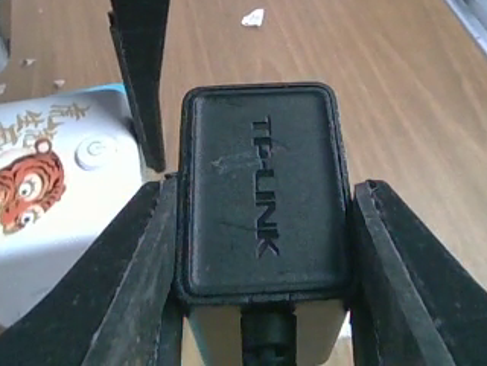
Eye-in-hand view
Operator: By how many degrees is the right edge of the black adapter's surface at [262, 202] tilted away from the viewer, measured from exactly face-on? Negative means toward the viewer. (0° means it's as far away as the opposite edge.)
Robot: 2
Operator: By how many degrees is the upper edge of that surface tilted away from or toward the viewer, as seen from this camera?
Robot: Away by 24 degrees.
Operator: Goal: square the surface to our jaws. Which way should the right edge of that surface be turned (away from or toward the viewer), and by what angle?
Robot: Turn it toward the viewer by 3 degrees.
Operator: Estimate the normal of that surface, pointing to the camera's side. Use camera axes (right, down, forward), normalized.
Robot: (0.00, -0.43, -0.90)
